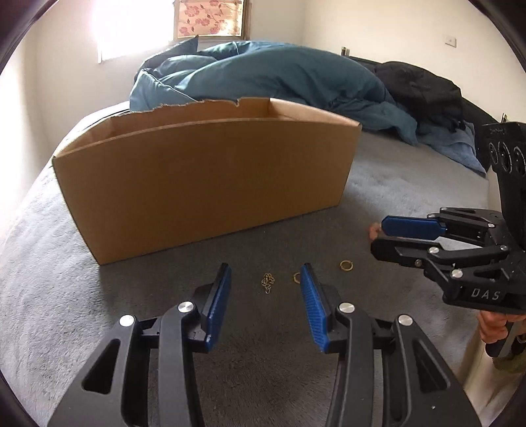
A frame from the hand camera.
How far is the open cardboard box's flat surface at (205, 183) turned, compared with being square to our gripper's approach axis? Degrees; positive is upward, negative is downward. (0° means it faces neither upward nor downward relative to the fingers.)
-28
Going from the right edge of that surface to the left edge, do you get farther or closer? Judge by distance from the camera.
closer
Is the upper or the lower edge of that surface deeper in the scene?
lower
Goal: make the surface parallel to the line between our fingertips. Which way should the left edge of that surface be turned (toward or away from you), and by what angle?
turn it 26° away from me
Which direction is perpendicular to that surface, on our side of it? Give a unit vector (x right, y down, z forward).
(0.44, 0.60, -0.67)
